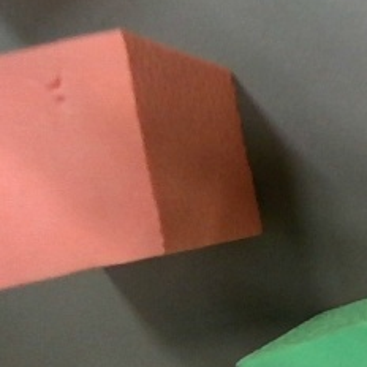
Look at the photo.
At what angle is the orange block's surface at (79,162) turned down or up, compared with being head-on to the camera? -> 3 degrees up.
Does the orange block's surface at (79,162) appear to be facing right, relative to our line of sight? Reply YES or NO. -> NO
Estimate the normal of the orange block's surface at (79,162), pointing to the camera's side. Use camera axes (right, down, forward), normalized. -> x=-0.48, y=-0.02, z=-0.88
